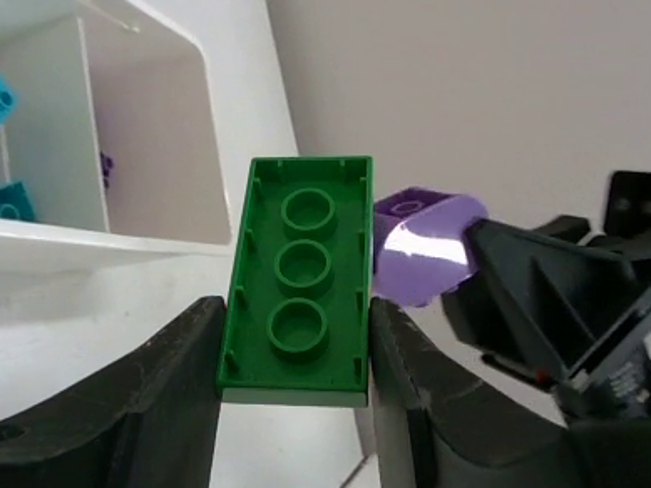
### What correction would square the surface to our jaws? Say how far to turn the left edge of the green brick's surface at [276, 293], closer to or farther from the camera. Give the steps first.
Normal (right, down, forward): (-0.06, -0.66, -0.75)
Line between the fingertips: (1.00, -0.01, -0.01)
Result: turn it 3° closer to the camera

